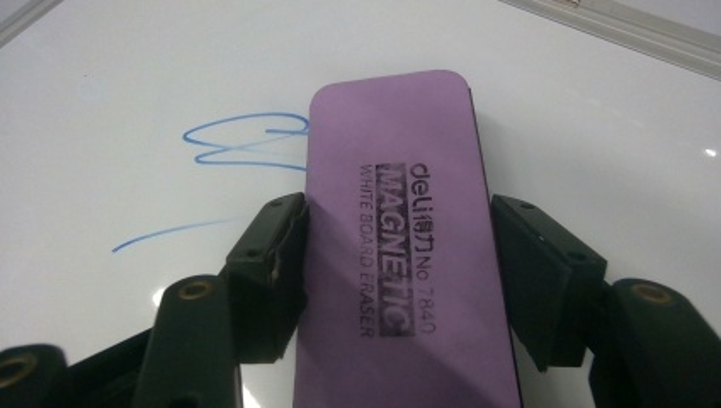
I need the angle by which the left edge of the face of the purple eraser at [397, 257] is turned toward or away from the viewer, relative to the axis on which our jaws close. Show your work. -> Normal (right, down, forward): (-0.12, -0.33, -0.94)
Line between the fingertips: (1.00, 0.01, 0.01)
Result: 8 deg away.
